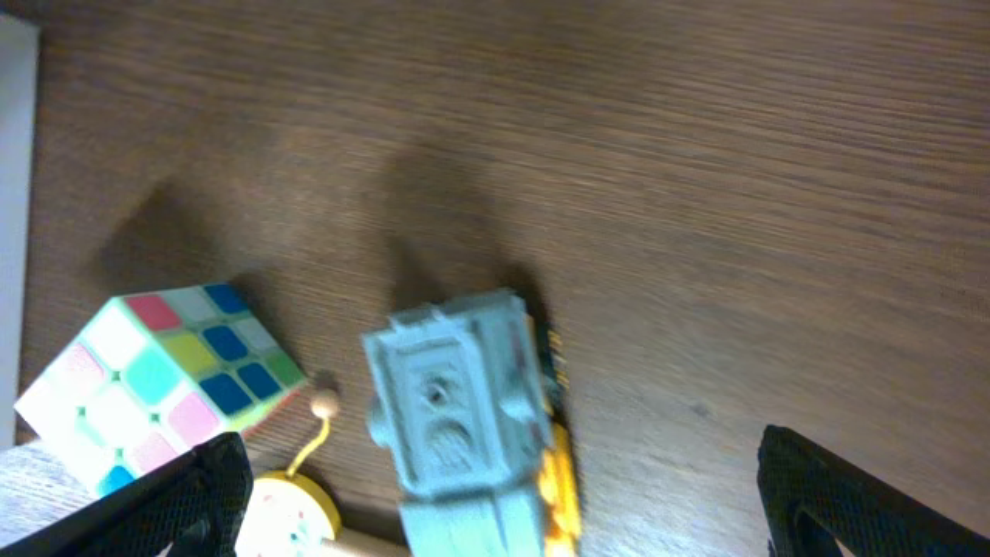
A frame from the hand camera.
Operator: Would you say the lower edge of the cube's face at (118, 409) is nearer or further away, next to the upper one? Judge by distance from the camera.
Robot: further away
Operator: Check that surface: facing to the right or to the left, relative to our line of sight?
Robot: left
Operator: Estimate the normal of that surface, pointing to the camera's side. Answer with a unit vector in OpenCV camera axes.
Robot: (-0.10, 0.07, -0.99)
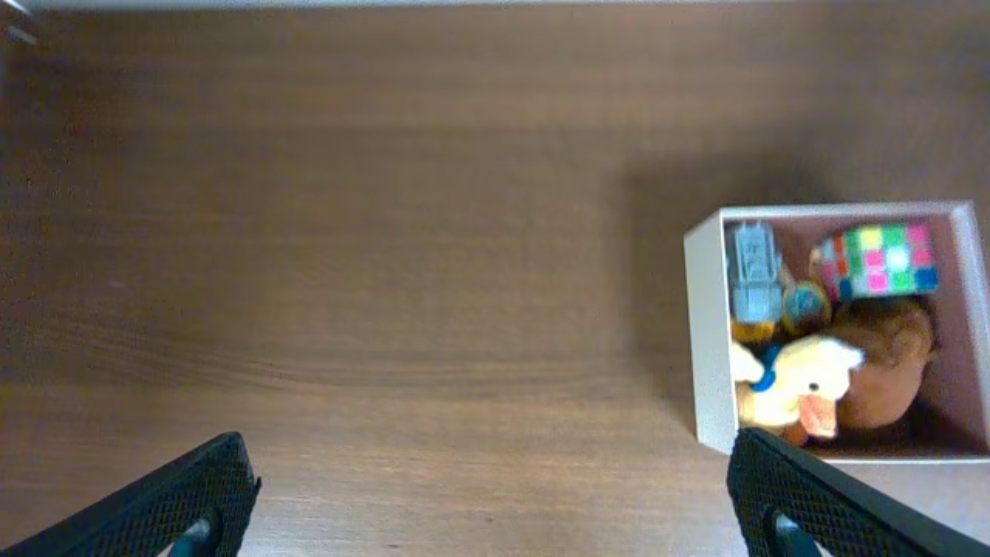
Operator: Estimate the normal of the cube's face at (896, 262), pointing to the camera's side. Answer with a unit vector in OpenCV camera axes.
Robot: (-0.07, -0.16, -0.98)
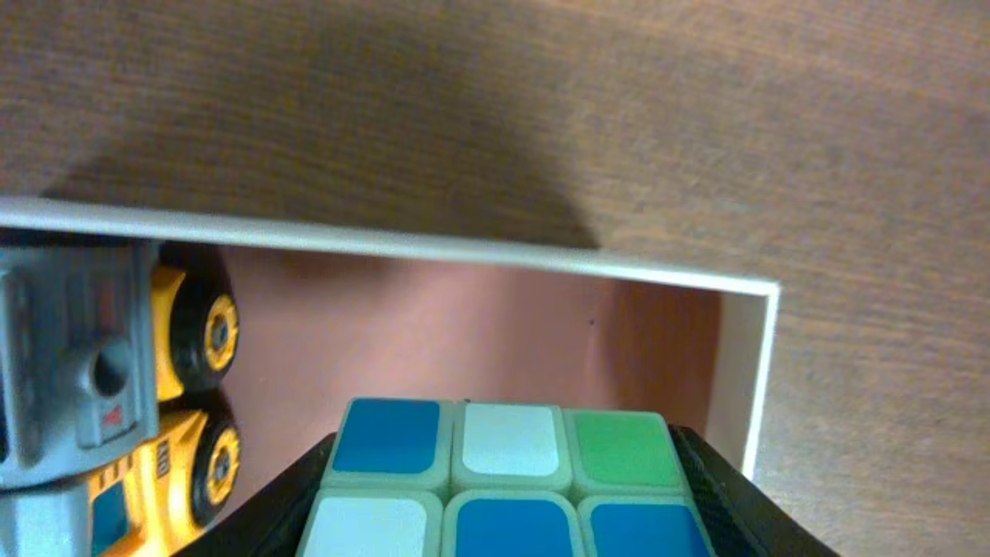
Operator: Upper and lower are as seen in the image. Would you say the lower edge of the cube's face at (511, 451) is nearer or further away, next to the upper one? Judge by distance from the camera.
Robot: nearer
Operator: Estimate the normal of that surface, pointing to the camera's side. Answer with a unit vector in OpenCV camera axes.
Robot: (0.09, -0.82, -0.57)
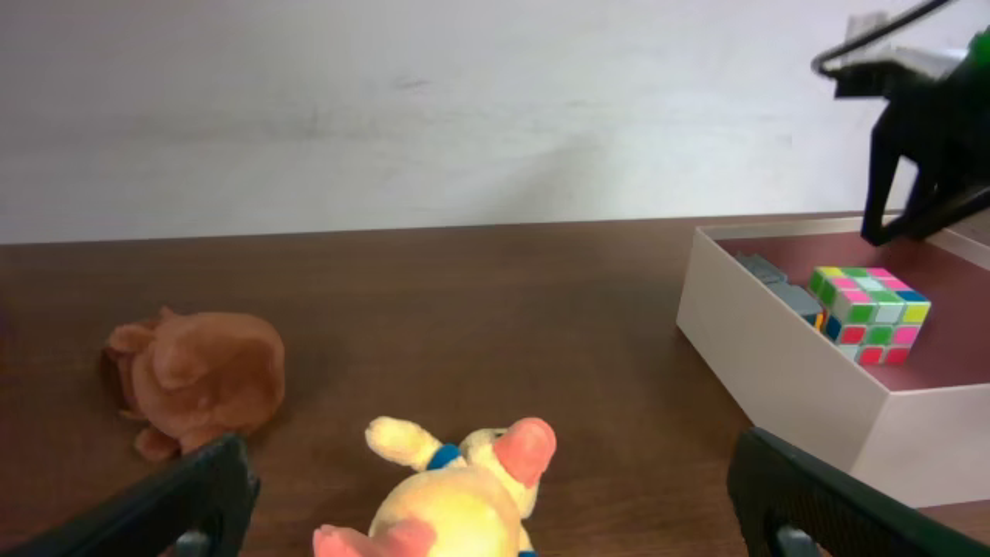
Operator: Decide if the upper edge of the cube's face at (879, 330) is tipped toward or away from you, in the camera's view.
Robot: toward
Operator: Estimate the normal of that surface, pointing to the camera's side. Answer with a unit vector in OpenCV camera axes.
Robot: (0.08, 0.49, -0.87)
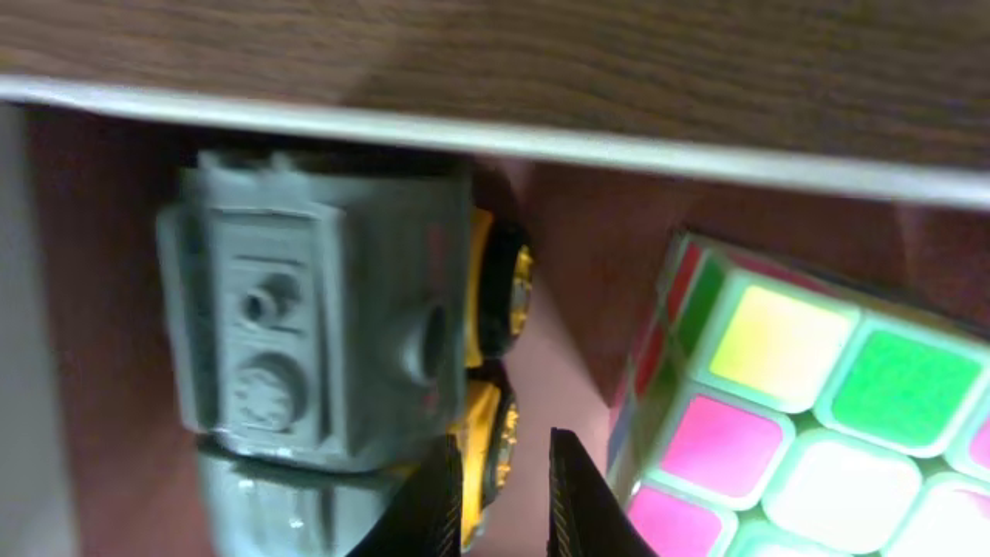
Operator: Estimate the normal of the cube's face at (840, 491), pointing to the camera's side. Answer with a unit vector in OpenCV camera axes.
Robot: (-0.17, 0.24, -0.96)
